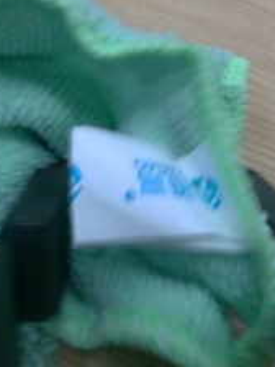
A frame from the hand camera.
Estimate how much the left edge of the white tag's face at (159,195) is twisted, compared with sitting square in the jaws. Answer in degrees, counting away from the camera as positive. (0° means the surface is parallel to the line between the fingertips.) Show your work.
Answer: Normal (right, down, forward): [0.05, -0.46, -0.88]
Line between the fingertips: [1.00, 0.00, 0.08]
Result: 1
